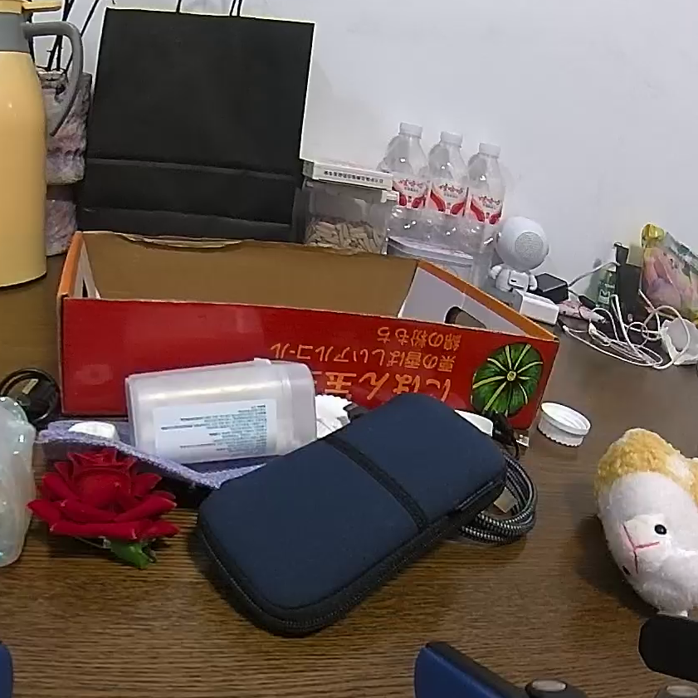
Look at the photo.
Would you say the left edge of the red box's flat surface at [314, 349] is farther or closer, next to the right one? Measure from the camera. closer
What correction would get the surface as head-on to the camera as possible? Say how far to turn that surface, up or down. turn it 24° up
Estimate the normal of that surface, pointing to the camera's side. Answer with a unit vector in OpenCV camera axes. x=0.33, y=0.39, z=-0.86
